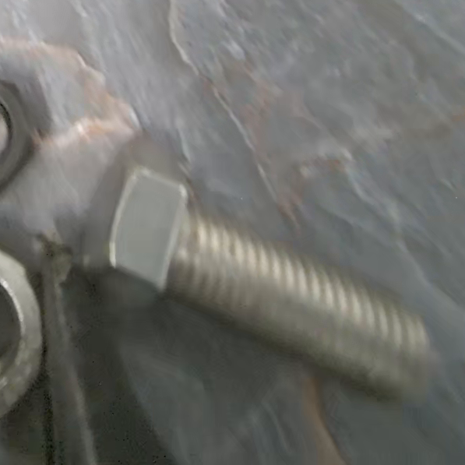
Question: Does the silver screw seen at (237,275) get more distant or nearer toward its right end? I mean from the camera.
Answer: more distant

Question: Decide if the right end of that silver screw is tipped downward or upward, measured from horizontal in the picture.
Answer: down

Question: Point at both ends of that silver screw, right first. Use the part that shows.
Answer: (431,371) and (93,204)

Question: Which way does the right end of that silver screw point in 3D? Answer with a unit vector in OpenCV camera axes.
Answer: (0.84, 0.33, 0.44)

